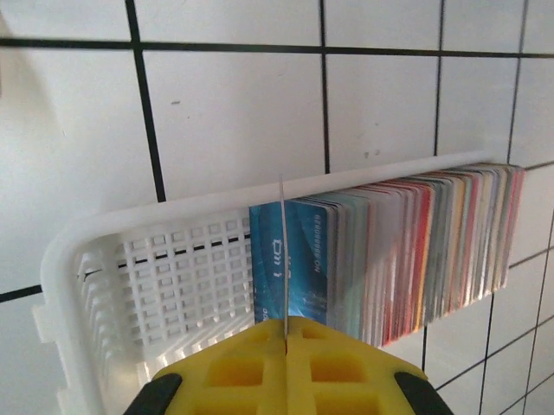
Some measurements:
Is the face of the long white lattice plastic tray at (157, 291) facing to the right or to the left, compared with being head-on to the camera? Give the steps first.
Normal (right, down, forward): (0.46, 0.19, -0.86)
Result: right
